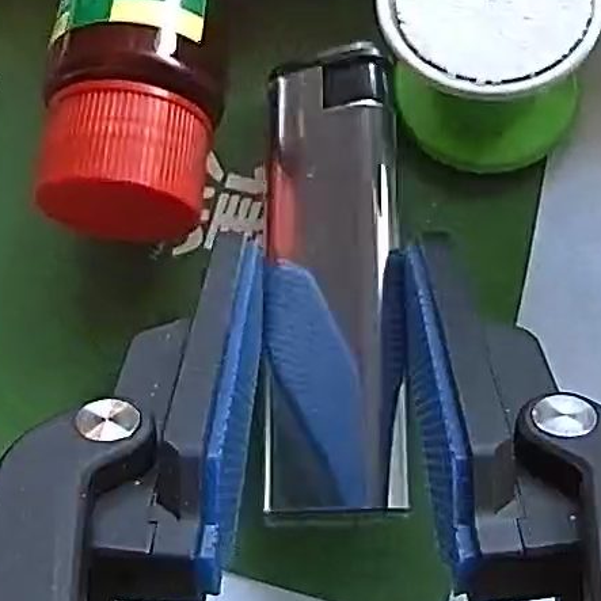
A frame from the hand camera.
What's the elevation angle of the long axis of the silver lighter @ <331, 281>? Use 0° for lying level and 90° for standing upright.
1 degree.
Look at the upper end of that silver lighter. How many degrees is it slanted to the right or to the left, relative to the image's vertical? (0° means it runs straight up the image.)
0 degrees.
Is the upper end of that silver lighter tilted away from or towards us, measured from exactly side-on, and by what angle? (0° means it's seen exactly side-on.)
19 degrees away from us.
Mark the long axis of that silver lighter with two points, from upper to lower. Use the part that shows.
<330, 44> and <332, 516>
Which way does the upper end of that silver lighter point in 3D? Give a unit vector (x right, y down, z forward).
(0.01, -0.96, 0.27)
